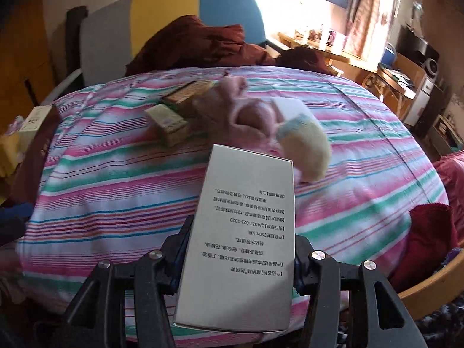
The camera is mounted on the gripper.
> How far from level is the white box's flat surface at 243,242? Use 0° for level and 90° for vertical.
6 deg
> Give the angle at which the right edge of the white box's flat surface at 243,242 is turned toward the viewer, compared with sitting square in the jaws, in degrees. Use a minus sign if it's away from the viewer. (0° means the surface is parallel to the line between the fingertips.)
-8
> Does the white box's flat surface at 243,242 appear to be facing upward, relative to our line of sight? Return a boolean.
true
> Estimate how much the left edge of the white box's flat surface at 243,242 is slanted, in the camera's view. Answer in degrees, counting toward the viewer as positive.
10
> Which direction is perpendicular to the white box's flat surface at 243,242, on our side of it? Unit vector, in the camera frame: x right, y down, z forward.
x=0.12, y=-0.55, z=-0.82
